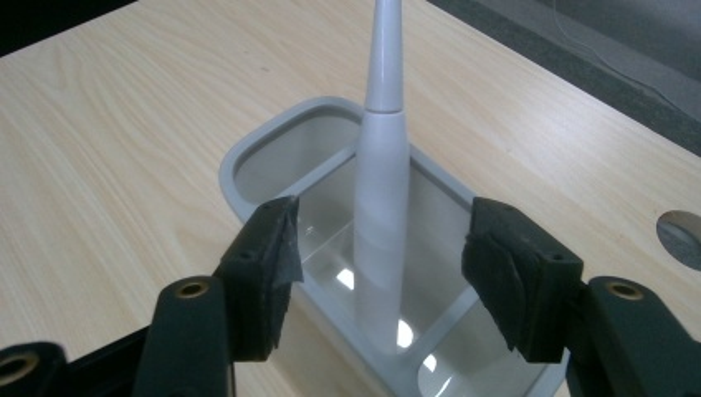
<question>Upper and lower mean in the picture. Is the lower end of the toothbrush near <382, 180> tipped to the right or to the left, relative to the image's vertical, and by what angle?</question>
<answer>1° left</answer>
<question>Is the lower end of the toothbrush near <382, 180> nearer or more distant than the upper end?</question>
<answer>More distant</answer>
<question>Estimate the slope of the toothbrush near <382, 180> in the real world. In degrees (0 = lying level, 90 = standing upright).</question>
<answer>48°</answer>
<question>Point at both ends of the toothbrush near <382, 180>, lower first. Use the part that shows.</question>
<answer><378, 352> and <387, 0></answer>
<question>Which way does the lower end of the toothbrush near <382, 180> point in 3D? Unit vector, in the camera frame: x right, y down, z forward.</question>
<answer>x=0.00, y=0.94, z=0.33</answer>
